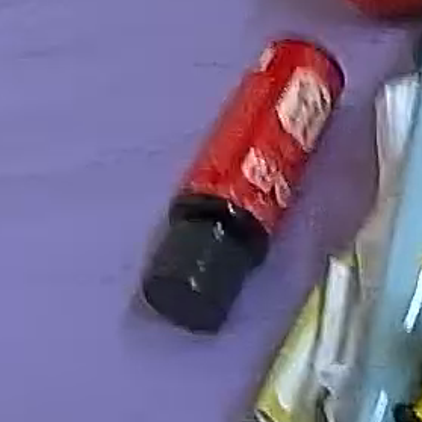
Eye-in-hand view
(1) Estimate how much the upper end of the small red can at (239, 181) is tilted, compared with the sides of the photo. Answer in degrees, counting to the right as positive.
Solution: 27
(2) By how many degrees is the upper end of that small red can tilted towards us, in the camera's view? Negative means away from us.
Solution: -30
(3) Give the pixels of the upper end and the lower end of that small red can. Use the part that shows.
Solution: (312, 42) and (172, 322)
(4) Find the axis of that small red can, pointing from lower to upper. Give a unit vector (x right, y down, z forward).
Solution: x=0.41, y=-0.79, z=0.45
